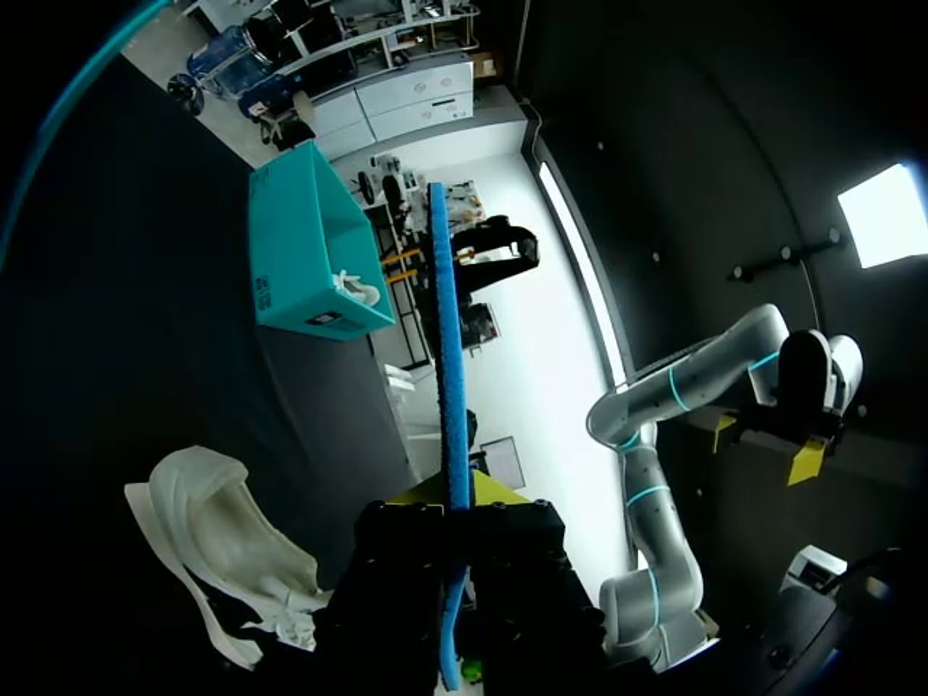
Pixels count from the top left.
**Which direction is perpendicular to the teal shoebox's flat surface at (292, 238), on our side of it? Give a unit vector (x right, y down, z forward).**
x=-0.02, y=-0.05, z=-1.00

